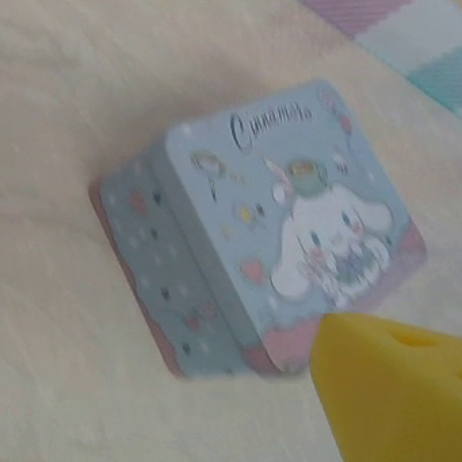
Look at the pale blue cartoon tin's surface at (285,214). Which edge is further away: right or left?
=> Right
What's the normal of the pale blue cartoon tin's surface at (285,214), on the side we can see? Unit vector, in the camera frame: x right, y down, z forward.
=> [0.70, -0.28, -0.66]
